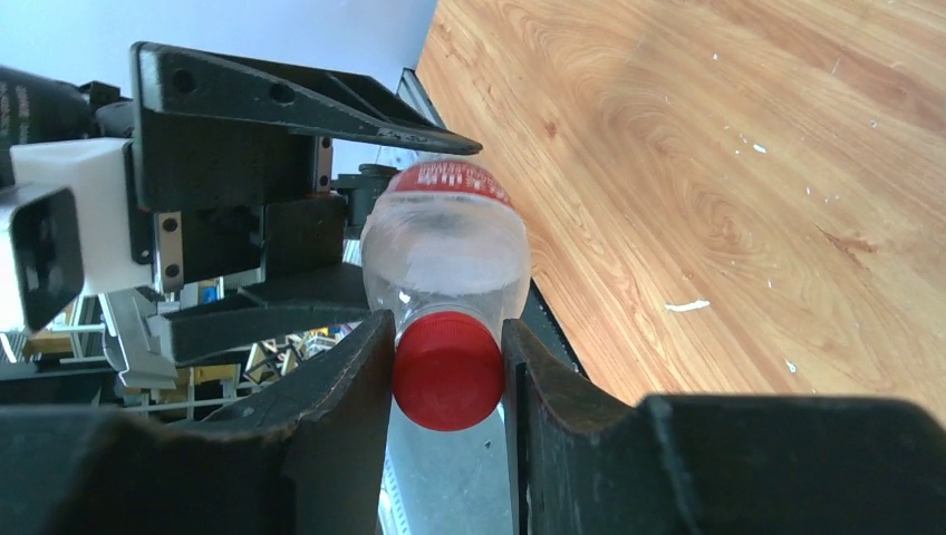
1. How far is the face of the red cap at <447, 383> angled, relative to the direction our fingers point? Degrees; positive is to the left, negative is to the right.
1
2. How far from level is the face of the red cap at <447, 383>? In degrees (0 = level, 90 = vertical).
61°
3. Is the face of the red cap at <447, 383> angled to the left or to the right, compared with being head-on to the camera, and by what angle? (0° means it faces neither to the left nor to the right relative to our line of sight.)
Left by 5°
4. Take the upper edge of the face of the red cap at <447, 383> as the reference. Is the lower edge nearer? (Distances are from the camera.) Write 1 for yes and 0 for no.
0
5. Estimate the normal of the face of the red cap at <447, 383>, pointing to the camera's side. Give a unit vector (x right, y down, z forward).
(-0.02, 0.32, -0.95)
